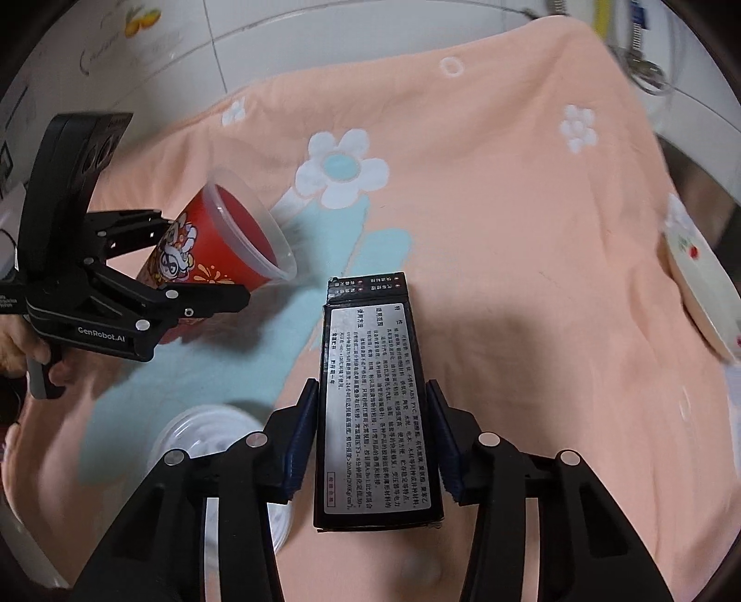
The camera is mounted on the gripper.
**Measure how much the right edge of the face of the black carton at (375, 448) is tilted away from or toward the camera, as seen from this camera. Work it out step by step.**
Normal (right, down, forward): x=-0.06, y=-0.74, z=-0.67
Result: toward by 3°

